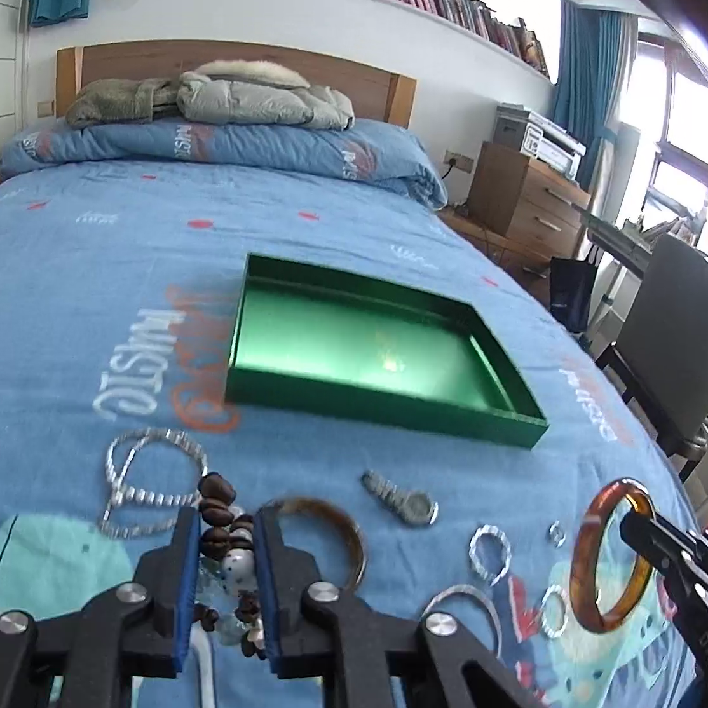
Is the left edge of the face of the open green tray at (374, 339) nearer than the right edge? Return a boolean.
True
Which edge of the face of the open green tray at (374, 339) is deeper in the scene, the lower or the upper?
The upper edge.
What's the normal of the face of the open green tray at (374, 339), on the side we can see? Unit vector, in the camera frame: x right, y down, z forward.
x=0.30, y=-0.79, z=-0.54
